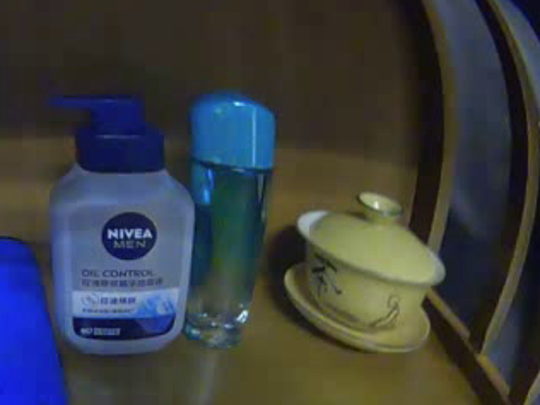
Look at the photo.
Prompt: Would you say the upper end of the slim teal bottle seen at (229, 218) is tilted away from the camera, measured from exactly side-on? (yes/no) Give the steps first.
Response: Ends: upper (232, 92); lower (210, 346)
Axis, lower to upper (right, down, forward): (0.16, -0.92, -0.35)
Result: No

